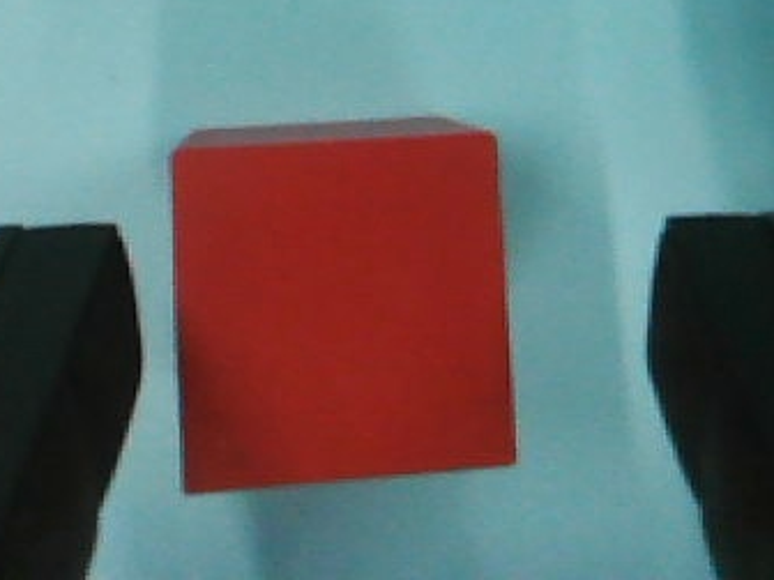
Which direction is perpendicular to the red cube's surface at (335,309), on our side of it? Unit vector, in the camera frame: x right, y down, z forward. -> x=0.12, y=0.12, z=-0.99
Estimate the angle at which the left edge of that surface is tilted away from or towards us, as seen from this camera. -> 4° towards us
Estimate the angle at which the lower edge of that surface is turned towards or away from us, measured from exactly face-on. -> 8° away from us
